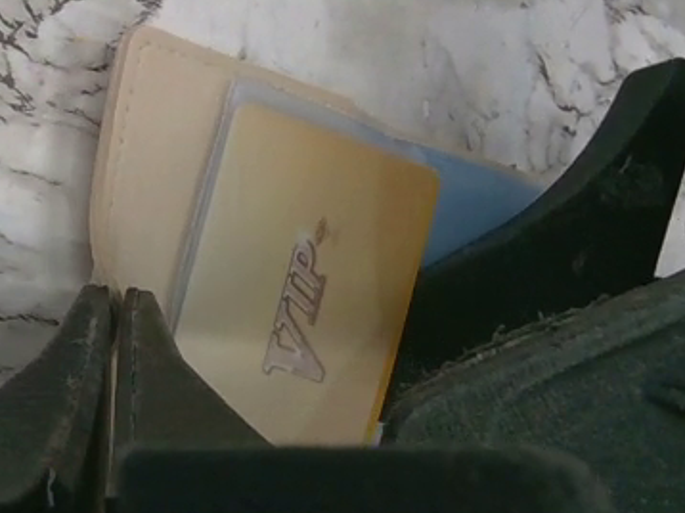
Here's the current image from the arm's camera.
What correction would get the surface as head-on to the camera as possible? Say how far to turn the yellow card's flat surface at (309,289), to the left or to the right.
Turn it 37° to the left
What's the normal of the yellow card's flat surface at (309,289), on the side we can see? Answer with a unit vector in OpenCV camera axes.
[0.63, 0.11, -0.77]
